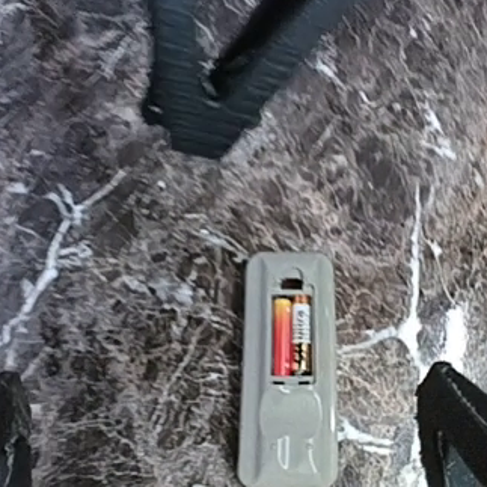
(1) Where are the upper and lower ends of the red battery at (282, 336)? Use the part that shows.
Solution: (282, 297) and (282, 376)
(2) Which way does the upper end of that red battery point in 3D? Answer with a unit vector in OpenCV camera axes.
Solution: x=0.02, y=-0.90, z=0.43
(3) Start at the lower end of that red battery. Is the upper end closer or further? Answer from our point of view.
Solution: Further.
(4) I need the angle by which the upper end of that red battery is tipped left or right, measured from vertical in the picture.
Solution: 0 deg.
